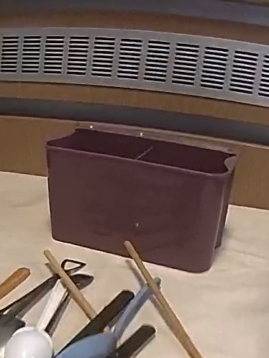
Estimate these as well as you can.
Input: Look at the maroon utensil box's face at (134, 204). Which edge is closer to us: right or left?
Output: right
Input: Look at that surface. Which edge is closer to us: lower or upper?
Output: upper
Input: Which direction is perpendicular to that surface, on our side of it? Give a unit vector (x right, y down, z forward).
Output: (-0.39, 0.34, -0.86)
